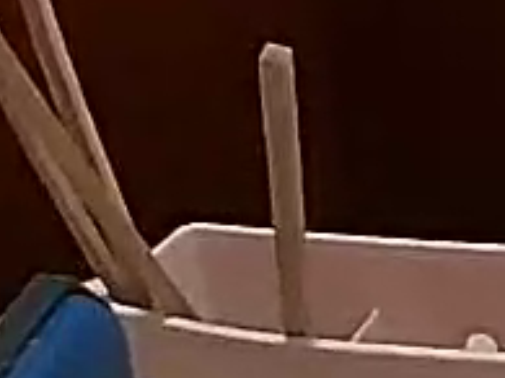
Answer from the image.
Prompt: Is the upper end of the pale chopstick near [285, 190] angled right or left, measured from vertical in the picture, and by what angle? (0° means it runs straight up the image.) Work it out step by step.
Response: Ends: upper [275, 42]; lower [297, 338]
Result: 4° left

